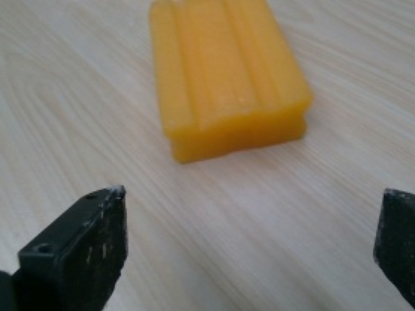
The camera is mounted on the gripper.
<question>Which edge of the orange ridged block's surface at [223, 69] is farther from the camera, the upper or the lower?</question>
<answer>The upper edge</answer>
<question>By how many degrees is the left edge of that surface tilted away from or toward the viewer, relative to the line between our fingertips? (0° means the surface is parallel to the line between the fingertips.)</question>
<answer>Away from the viewer by 6°</answer>
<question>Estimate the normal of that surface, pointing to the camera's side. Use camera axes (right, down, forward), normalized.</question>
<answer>[-0.12, -0.57, -0.81]</answer>
